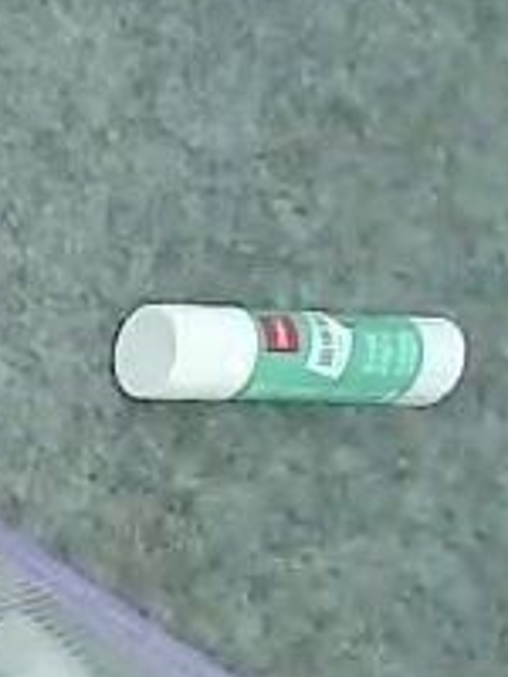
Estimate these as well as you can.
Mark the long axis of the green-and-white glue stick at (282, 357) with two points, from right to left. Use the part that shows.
(463, 364) and (115, 352)
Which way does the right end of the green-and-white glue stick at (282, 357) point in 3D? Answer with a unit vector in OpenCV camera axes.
(0.73, 0.08, 0.68)
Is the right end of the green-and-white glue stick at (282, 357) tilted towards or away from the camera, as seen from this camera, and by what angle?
Away from the camera by 44 deg.
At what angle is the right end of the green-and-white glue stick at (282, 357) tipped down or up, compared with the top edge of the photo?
Down by 2 deg.
